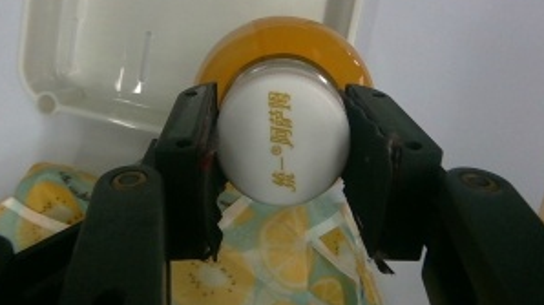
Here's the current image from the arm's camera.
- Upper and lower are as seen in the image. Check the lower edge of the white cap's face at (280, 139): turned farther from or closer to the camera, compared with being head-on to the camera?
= Farther.
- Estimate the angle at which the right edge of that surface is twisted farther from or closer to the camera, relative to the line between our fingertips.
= 4 degrees closer.
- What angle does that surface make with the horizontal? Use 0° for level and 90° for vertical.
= 4 degrees.
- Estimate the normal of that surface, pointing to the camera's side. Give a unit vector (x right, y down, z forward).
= x=-0.01, y=0.32, z=-0.95
